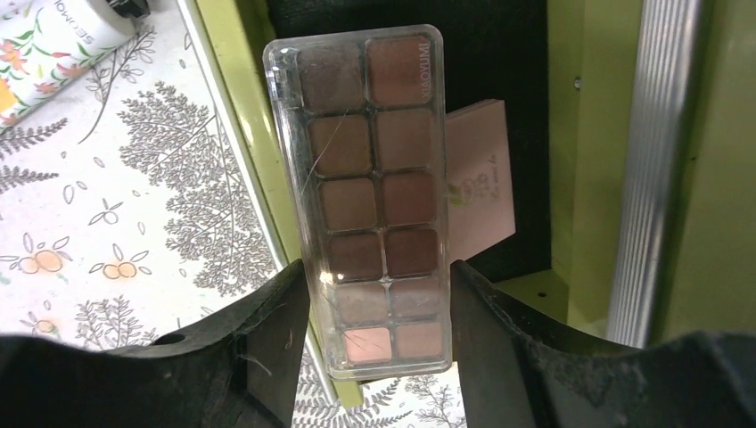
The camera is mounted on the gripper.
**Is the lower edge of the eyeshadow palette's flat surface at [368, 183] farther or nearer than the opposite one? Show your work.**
Normal (right, down, forward): [0.00, 0.37, -0.93]
Result: Farther

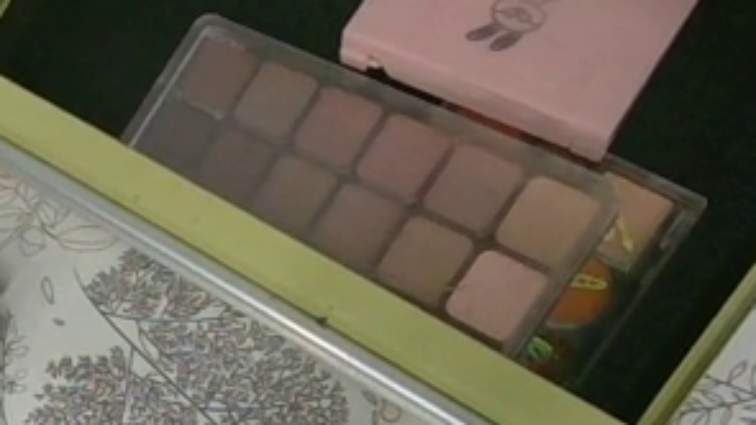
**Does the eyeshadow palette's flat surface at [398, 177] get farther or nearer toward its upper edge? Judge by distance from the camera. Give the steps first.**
Normal (right, down, forward): [-0.21, -0.40, -0.89]
Result: Farther

